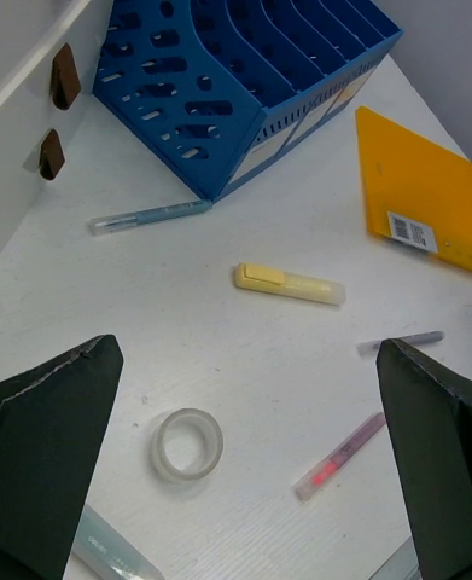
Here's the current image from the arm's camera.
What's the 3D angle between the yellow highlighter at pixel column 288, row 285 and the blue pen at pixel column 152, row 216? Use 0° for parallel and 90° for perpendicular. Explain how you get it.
Ends: left column 232, row 273; right column 345, row 297
Axis, right to left (right, down, forward): (-0.90, -0.18, -0.40)
Other ends: right column 213, row 204; left column 88, row 229
Other axis, left to right: (0.83, -0.27, 0.49)
Result: 27°.
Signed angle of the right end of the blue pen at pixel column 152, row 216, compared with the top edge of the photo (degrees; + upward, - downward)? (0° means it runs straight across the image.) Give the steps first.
Ends: right column 213, row 204; left column 88, row 229
Result: 11
